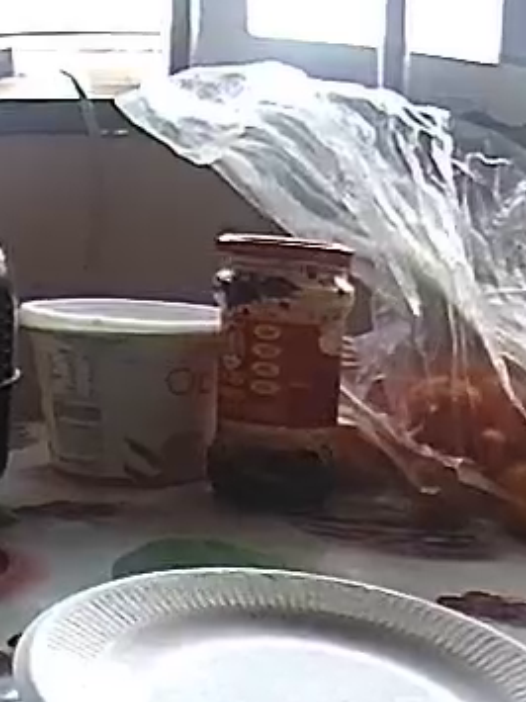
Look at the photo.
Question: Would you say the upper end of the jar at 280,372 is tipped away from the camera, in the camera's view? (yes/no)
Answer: No

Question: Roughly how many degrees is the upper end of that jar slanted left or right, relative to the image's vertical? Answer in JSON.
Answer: {"direction": "right", "degrees": 4}

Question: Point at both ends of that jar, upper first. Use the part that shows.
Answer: 288,238 and 270,506

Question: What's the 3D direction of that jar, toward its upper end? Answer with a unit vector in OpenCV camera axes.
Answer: (0.08, -0.99, -0.14)

